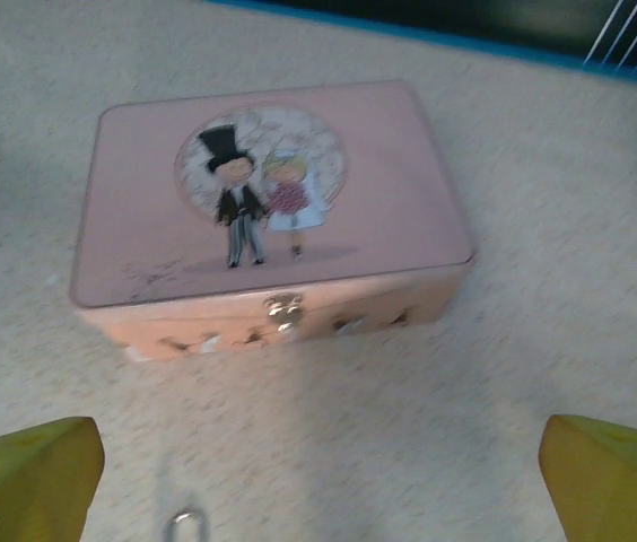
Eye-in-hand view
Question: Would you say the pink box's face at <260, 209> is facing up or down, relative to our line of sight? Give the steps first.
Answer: Normal (right, down, forward): [0.01, -0.51, -0.86]
Result: up

